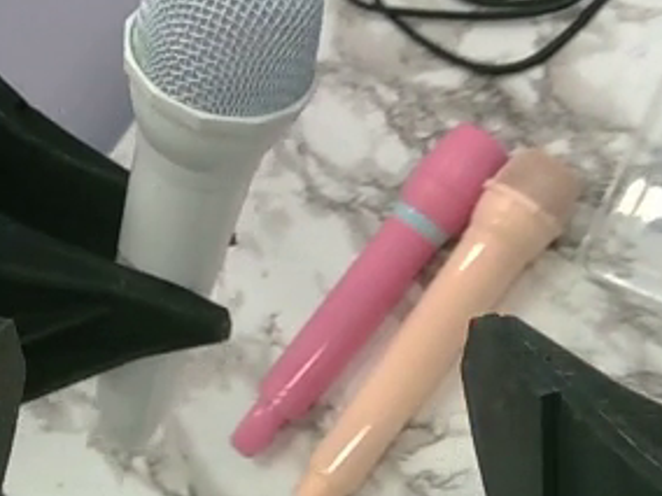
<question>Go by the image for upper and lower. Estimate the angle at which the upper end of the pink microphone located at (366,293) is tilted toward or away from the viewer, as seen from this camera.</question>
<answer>toward by 5°</answer>
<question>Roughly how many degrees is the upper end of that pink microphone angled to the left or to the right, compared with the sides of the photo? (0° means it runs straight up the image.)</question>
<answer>right by 38°</answer>
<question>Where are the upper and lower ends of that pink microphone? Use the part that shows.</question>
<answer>(489,133) and (242,453)</answer>
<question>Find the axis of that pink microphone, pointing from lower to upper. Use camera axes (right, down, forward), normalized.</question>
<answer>x=0.61, y=-0.79, z=-0.06</answer>
